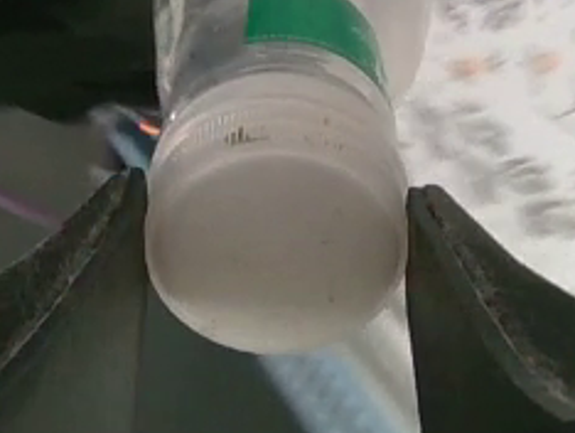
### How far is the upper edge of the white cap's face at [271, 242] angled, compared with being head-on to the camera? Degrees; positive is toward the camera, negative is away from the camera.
30

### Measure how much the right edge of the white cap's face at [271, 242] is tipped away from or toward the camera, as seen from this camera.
2 degrees toward.

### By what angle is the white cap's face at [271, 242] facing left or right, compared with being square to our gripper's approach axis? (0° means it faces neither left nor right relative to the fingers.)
1 degree left.

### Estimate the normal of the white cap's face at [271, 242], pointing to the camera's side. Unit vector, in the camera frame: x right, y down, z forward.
(-0.02, 0.48, -0.88)

